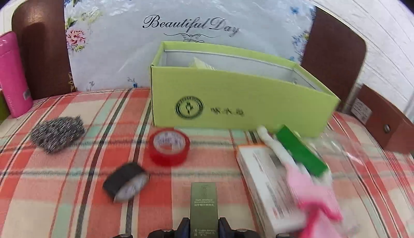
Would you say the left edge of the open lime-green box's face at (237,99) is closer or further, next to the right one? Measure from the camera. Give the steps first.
Normal (right, down, forward): [0.11, 0.58, -0.80]
Result: closer
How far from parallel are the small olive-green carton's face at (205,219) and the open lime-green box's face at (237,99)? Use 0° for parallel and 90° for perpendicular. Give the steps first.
Normal (right, down, forward): [0.06, -0.92, -0.39]
Other normal: [0.11, 0.58, -0.80]
Result: 78°
